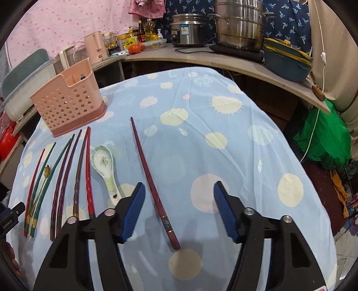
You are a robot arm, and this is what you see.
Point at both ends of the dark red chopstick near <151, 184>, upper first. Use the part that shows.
<131, 117> and <178, 249>
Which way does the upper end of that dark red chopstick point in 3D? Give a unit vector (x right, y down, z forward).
x=-0.39, y=-0.66, z=0.64
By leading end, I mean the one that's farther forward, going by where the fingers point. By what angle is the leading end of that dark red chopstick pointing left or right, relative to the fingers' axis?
27 degrees left.
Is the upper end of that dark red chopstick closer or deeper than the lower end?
Deeper.
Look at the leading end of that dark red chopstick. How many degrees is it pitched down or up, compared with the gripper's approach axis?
33 degrees up.
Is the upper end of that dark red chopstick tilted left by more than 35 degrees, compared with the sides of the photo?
No.
